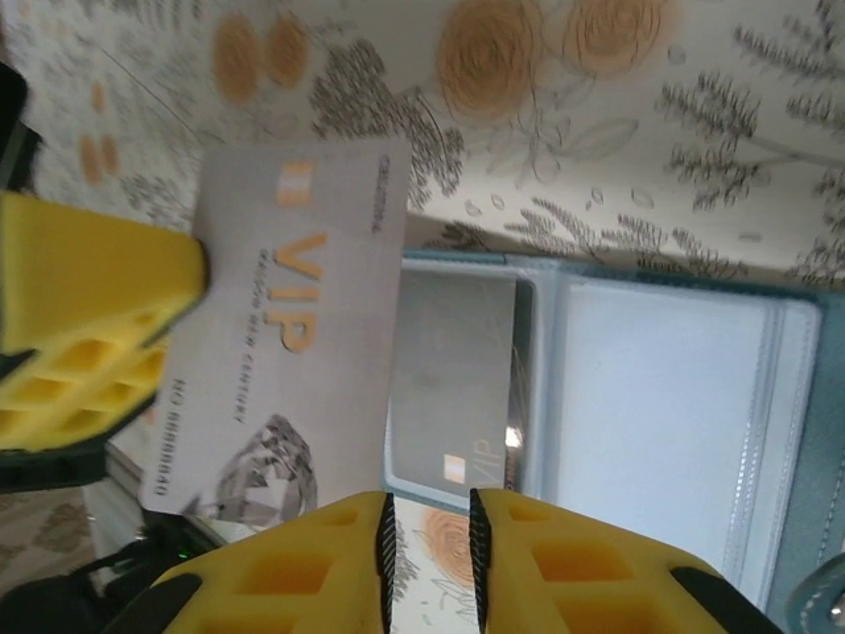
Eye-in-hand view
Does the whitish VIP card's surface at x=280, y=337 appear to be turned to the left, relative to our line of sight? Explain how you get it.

Normal (right, down, forward): x=-0.31, y=-0.17, z=-0.94
Result: yes

